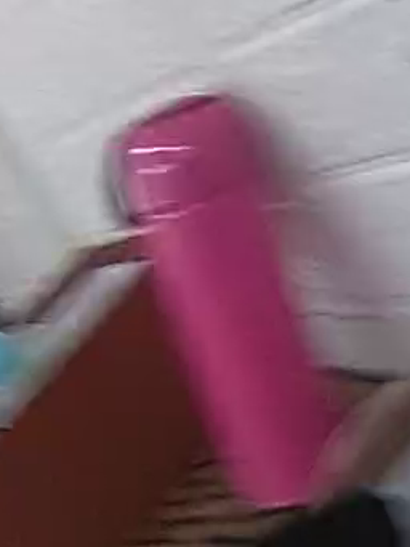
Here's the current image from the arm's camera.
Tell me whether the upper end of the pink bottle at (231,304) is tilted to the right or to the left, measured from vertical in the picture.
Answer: left
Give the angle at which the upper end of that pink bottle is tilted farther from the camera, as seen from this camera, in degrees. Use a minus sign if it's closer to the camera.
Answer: -11
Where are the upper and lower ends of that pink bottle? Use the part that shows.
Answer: (180,100) and (294,505)
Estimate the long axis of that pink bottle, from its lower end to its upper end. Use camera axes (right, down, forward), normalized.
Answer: x=-0.27, y=-0.95, z=-0.16
